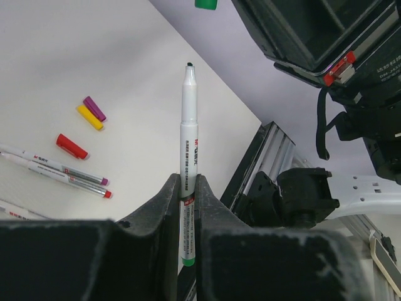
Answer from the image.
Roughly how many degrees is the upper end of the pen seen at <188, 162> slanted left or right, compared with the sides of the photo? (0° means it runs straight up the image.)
right by 1°
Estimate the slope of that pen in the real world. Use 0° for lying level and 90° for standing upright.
41°
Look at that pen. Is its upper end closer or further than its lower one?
closer
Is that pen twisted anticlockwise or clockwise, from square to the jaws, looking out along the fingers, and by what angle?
clockwise by 3°
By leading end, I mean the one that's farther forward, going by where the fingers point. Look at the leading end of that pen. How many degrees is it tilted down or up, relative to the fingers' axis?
up by 60°
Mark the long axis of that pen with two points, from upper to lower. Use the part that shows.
<190, 63> and <186, 266>
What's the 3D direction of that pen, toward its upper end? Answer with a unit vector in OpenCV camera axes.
(0.03, -0.94, -0.34)
